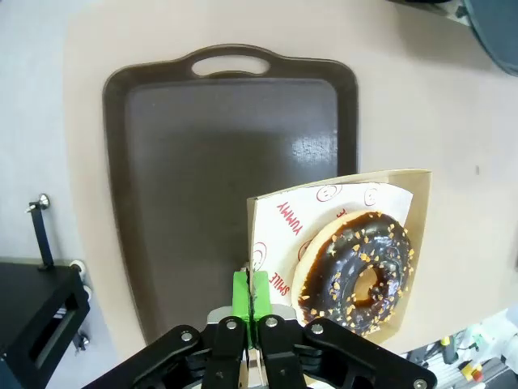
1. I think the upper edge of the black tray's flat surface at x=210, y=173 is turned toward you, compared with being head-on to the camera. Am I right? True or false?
True.
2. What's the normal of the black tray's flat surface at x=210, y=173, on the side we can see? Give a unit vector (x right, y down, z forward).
[0.11, 0.24, -0.97]
